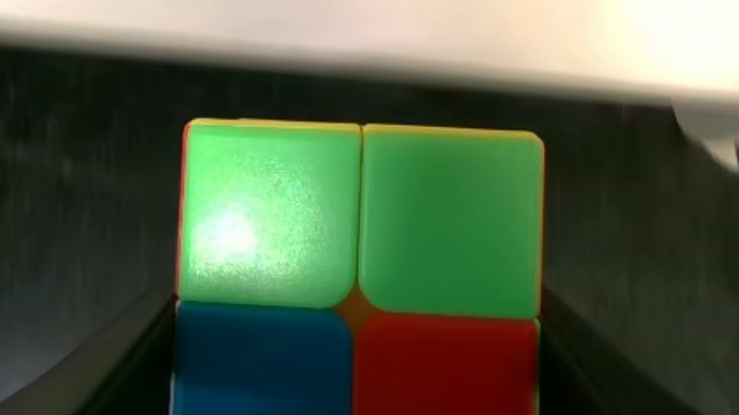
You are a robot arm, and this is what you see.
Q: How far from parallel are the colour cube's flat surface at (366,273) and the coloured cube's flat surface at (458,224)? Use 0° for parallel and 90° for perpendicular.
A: 1°
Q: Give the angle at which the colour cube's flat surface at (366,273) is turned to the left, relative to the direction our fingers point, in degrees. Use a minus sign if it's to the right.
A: 2
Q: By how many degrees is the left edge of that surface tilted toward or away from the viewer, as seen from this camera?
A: away by 1°
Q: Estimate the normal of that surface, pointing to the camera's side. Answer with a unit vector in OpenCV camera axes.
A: x=-0.02, y=0.07, z=-1.00
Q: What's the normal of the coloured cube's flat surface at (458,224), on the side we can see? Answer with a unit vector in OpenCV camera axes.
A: x=0.00, y=0.05, z=-1.00
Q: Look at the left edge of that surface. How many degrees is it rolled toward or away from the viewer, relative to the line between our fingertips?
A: away by 1°
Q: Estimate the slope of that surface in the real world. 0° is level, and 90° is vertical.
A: 18°
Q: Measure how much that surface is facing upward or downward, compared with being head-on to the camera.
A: down by 4°
